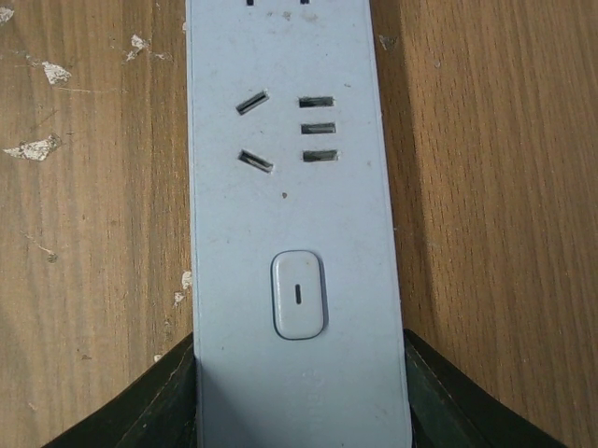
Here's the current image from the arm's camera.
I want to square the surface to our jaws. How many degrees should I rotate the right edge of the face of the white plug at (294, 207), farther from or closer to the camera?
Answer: Turn it 3° closer to the camera.
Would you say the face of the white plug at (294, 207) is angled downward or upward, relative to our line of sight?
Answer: Upward.
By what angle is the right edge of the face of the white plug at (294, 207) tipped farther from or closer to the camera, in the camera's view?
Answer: 2° farther from the camera.
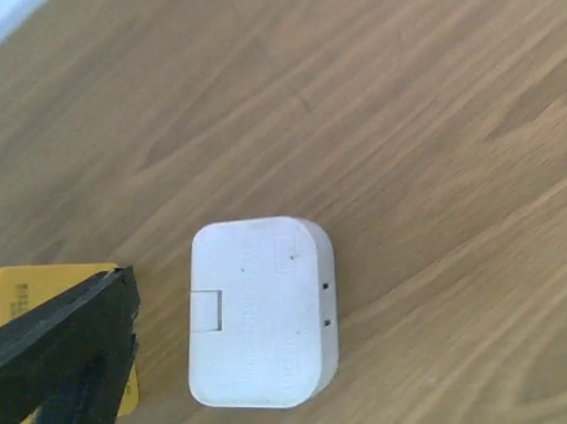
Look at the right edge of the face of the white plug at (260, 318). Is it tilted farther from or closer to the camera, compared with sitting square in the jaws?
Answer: Closer to the camera.
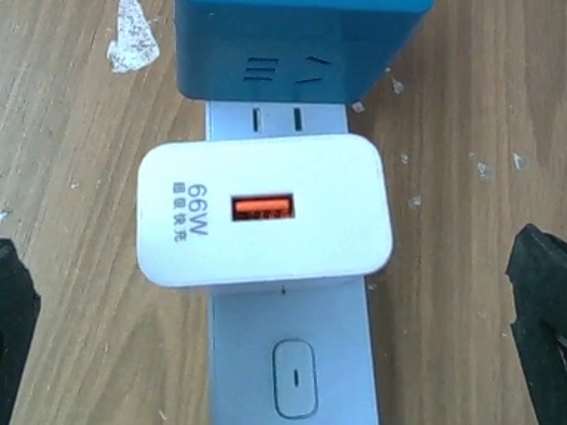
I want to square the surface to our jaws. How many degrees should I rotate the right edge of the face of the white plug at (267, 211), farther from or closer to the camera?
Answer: Turn it 3° closer to the camera.
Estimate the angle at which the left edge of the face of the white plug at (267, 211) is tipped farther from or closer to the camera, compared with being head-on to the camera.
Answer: 3° closer to the camera.
